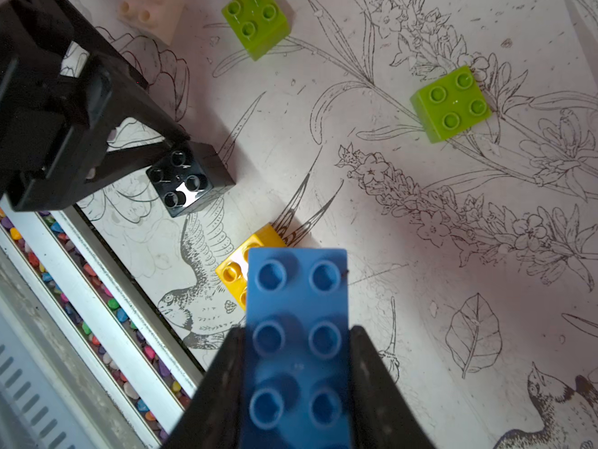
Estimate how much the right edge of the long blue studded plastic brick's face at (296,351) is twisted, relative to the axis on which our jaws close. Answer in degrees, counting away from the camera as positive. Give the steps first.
Normal (right, down, forward): (0.04, -0.08, -1.00)
Line between the fingertips: (1.00, 0.01, 0.01)
Result: 2
